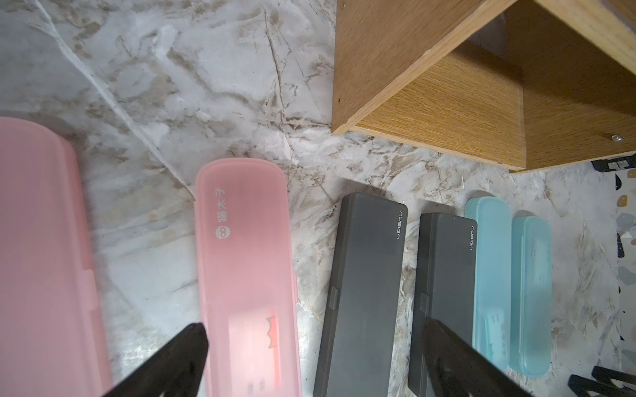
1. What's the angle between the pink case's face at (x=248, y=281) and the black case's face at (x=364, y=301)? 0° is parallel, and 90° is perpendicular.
2 degrees
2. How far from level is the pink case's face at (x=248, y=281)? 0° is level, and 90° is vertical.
1 degree
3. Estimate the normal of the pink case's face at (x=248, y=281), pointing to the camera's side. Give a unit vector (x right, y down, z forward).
x=0.40, y=-0.08, z=-0.91
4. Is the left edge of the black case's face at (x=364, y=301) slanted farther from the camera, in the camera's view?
Nope
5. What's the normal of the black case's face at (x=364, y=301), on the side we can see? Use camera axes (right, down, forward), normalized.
x=0.36, y=-0.09, z=-0.93
